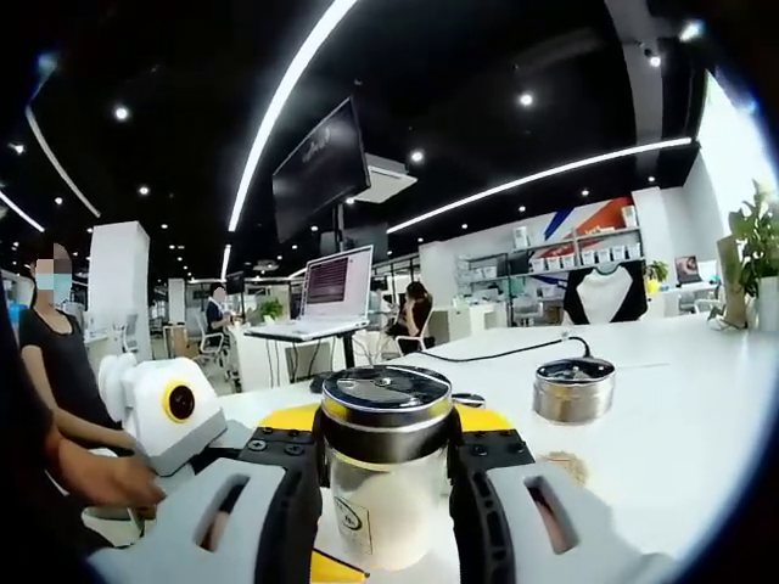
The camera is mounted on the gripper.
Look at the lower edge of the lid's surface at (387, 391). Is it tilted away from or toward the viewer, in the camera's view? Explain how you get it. Normal (right, down, forward): [0.01, -1.00, -0.04]
Result: Toward.
